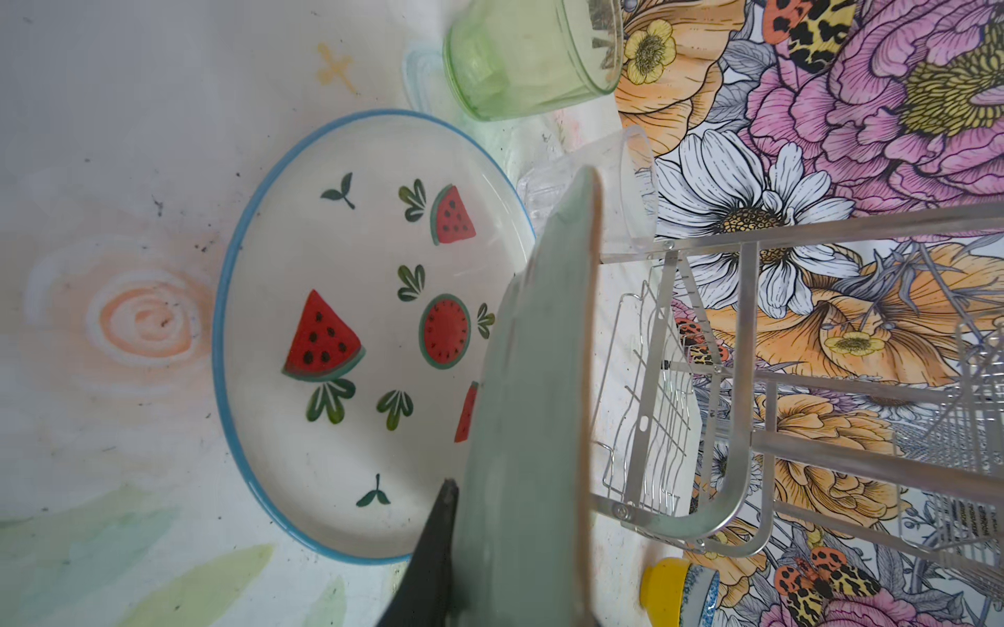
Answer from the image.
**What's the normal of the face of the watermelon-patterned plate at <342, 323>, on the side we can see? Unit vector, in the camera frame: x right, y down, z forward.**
(0.79, 0.00, -0.61)

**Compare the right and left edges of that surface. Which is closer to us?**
The left edge

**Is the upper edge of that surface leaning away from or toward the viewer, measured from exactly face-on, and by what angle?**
Toward the viewer by 1 degree

